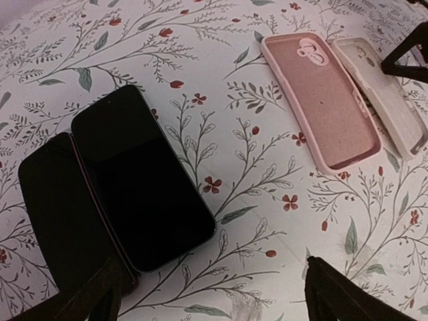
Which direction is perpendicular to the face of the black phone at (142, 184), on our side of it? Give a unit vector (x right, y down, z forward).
(0.02, -0.27, -0.96)
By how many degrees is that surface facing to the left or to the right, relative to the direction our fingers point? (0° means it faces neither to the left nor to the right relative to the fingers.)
Right by 2 degrees
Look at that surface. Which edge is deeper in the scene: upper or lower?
Upper
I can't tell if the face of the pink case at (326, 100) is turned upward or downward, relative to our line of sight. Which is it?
Up
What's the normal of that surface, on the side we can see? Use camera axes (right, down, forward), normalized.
(0.00, -0.28, -0.96)
